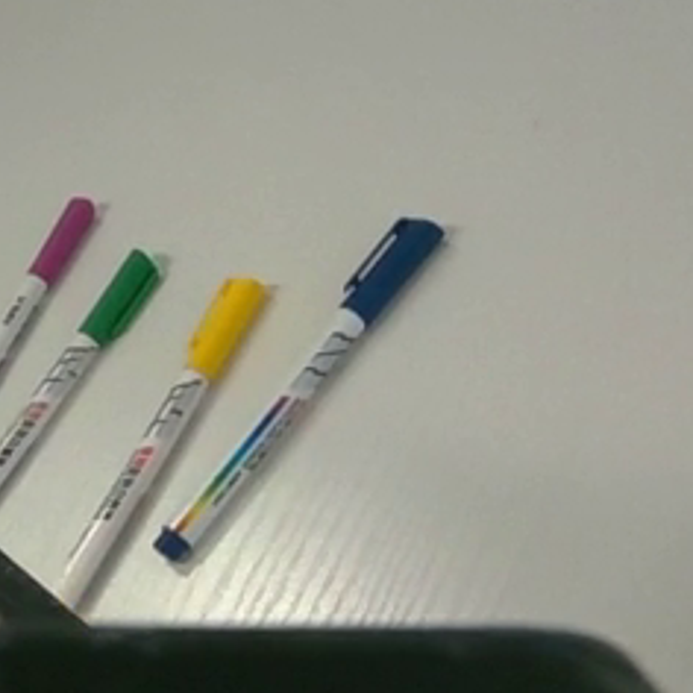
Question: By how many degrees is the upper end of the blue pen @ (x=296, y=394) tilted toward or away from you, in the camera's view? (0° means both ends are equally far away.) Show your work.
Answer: Ends: upper (x=428, y=220); lower (x=169, y=560)
Axis, lower to upper (right, down, forward): (0.55, -0.76, 0.35)
Result: away from me by 18 degrees

